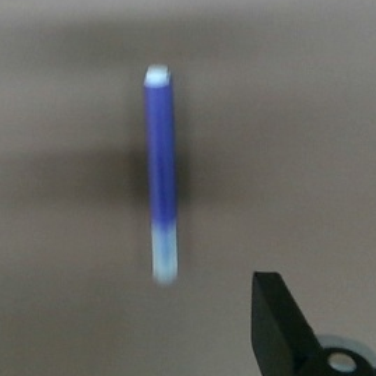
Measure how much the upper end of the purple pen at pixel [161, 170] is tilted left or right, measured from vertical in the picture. left by 2 degrees
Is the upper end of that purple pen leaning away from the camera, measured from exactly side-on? no
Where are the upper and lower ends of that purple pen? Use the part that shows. [157, 64] and [166, 283]
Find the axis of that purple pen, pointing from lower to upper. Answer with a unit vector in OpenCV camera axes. [-0.01, -0.89, -0.45]
